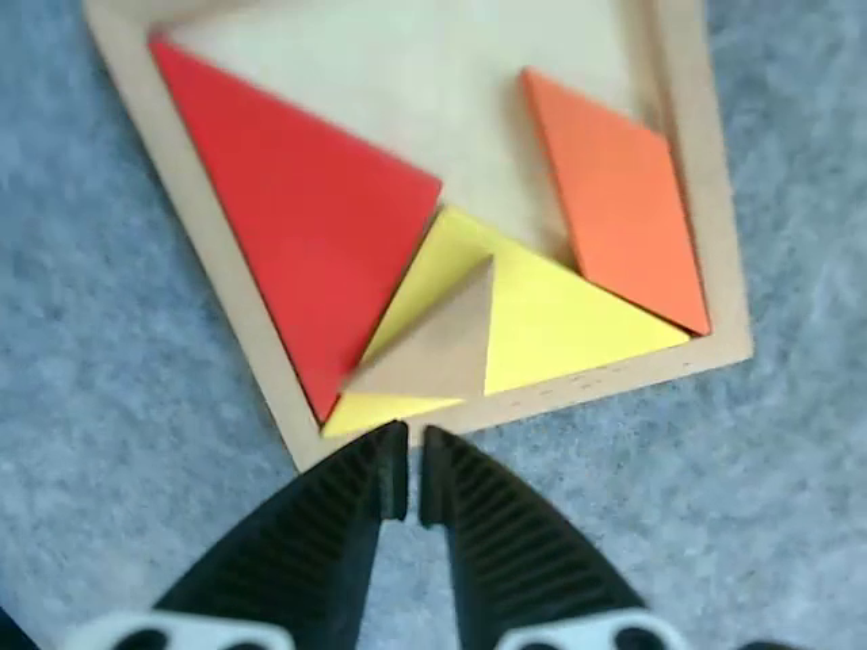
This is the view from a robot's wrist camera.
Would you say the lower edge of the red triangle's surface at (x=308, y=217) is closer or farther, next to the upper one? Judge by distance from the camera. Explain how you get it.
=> Normal (right, down, forward): x=-0.04, y=0.34, z=-0.94
Result: Farther
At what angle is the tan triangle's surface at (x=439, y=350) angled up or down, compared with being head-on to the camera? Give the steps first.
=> Normal (right, down, forward): x=-0.01, y=0.37, z=-0.93
Result: 24 degrees down
